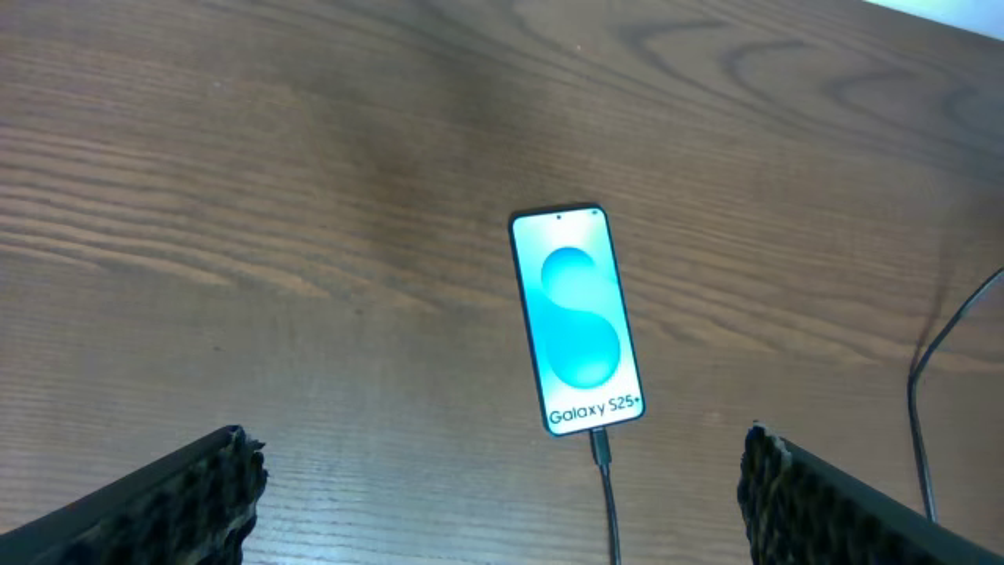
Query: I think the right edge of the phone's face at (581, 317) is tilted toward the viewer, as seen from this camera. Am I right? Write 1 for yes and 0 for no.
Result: 0
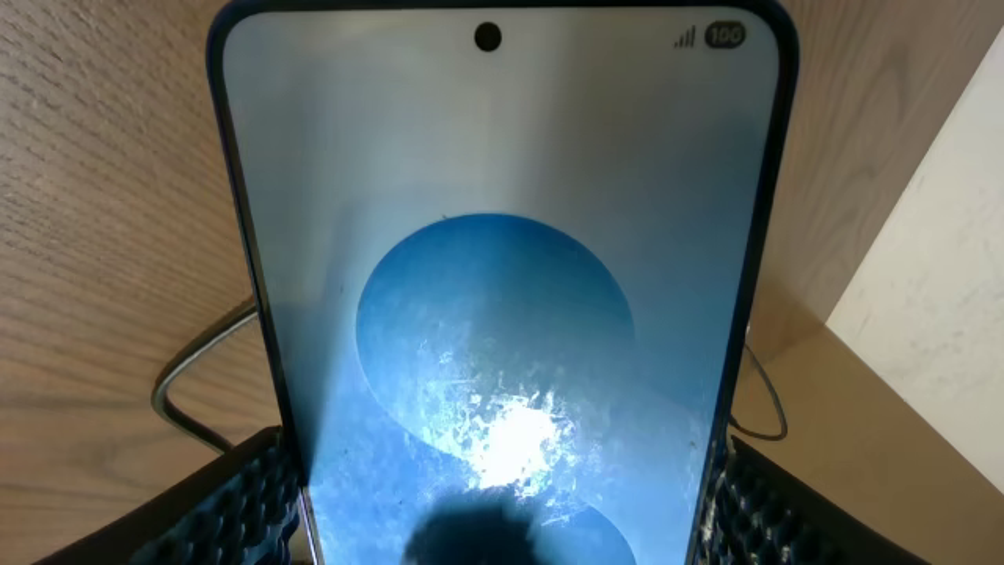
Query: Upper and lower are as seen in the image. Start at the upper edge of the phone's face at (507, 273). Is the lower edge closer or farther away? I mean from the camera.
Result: Farther away.
